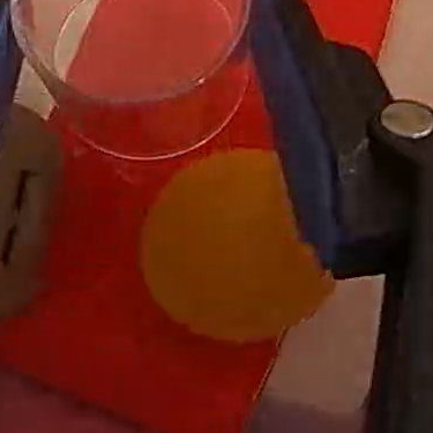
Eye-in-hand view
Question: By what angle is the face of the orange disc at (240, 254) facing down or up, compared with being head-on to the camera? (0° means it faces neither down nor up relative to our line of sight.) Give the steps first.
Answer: Normal (right, down, forward): [-0.09, 0.02, -1.00]
Result: 4 degrees down.

